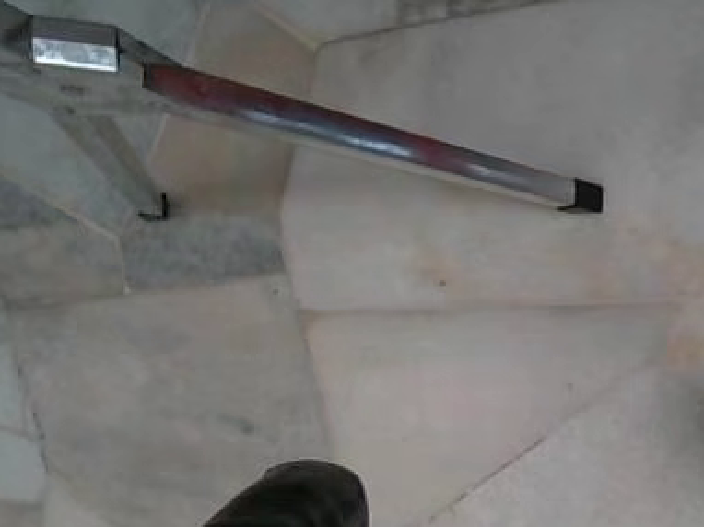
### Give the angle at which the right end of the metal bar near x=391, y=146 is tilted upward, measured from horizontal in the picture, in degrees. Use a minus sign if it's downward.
-15

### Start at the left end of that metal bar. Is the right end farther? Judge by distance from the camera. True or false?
true

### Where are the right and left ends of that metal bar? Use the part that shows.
x=603, y=203 and x=144, y=79

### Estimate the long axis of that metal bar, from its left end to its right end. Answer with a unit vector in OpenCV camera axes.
[0.85, 0.09, 0.51]

